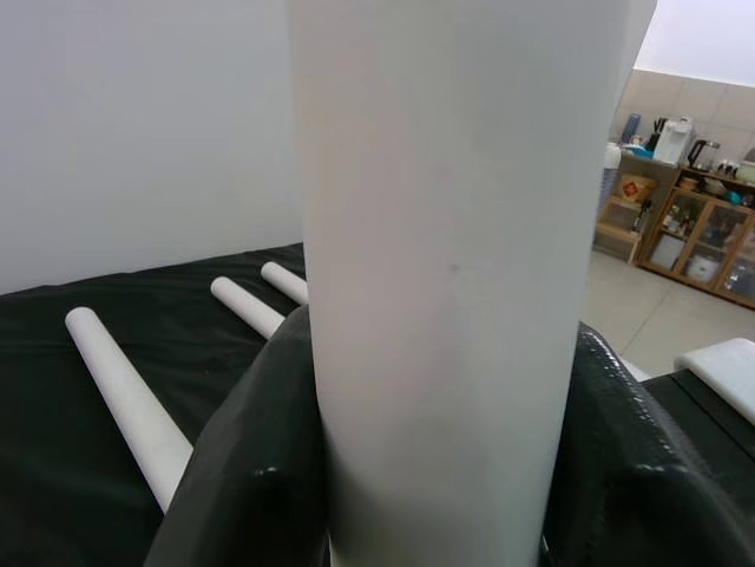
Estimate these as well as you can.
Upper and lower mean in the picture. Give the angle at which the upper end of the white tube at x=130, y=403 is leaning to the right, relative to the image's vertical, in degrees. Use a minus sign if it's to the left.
-29
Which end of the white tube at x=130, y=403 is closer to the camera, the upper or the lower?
the lower end
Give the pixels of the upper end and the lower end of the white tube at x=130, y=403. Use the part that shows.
x=77, y=307 and x=183, y=498
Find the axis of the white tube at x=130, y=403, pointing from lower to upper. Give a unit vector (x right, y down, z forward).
x=-0.65, y=-0.40, z=0.65
